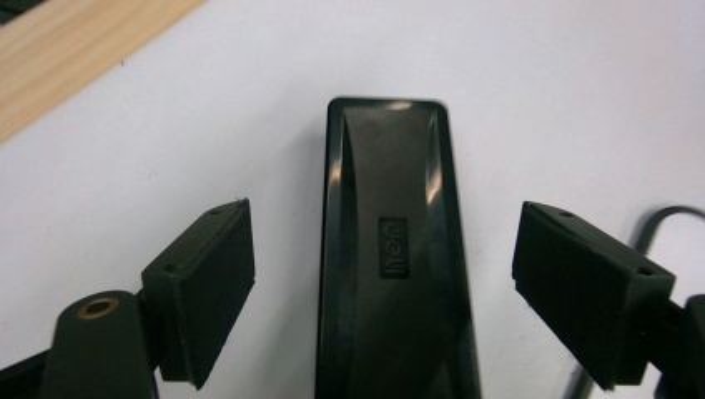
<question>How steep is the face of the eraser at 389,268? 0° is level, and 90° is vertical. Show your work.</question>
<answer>Normal (right, down, forward): (0.04, -0.39, -0.92)
Up: (0.05, -0.40, -0.91)
Result: 1 deg.</answer>
